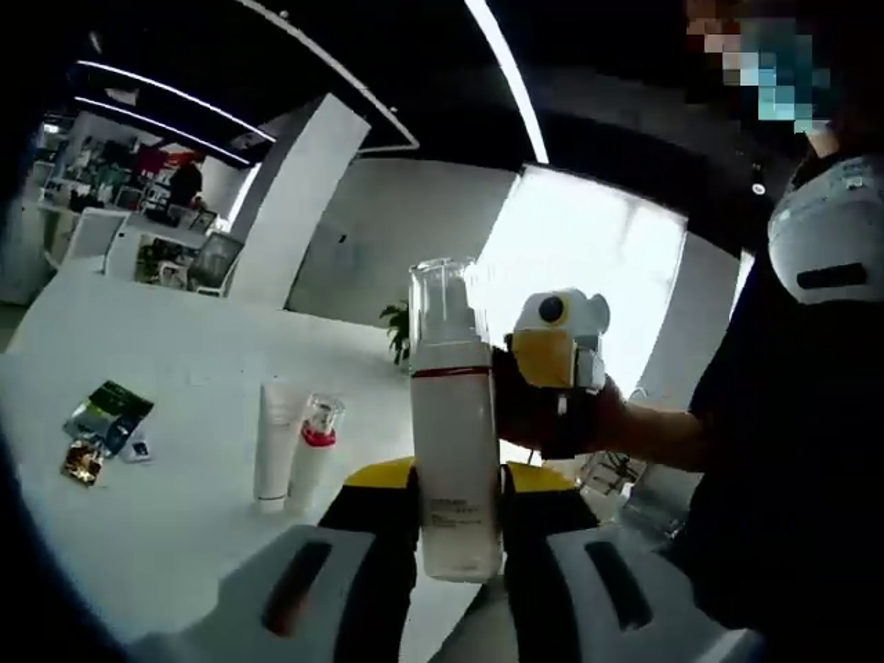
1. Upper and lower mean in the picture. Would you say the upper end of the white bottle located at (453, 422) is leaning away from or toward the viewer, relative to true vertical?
Away
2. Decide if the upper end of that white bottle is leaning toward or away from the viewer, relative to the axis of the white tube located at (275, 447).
Away
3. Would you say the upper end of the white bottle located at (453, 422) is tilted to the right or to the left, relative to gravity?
Left
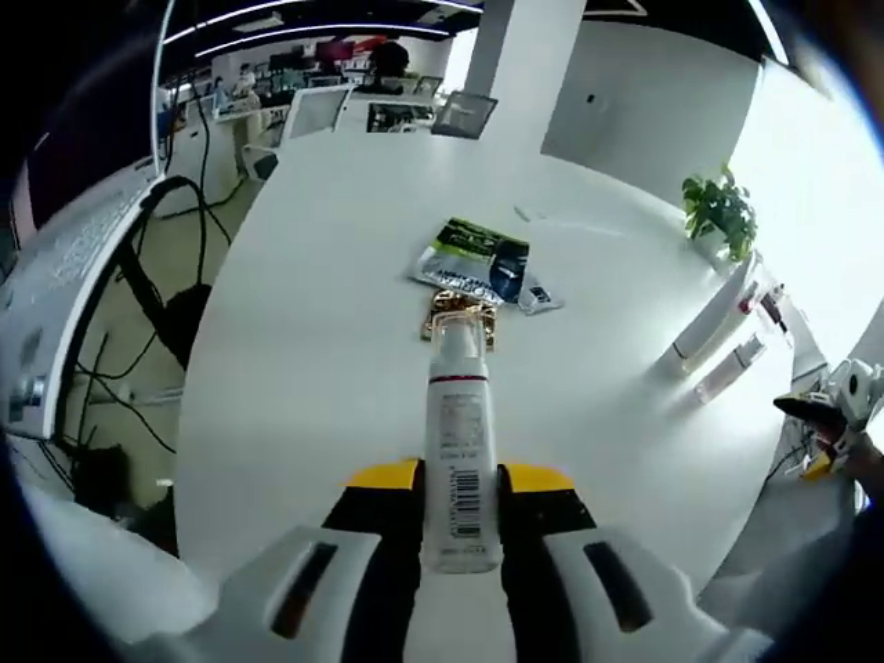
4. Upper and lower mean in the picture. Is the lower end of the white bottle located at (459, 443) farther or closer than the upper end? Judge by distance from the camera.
Closer
